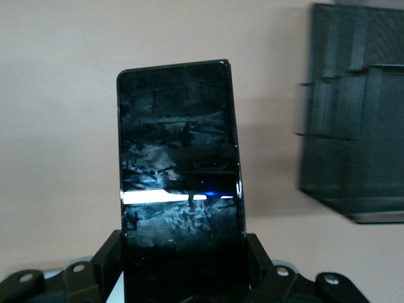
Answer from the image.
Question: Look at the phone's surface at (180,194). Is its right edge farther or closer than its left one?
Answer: closer

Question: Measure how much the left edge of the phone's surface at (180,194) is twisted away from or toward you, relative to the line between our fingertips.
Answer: 5 degrees away

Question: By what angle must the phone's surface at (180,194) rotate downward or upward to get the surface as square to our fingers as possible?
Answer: turn it 13 degrees down

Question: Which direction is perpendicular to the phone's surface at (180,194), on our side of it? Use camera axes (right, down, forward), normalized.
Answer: [-0.09, -0.12, -0.99]

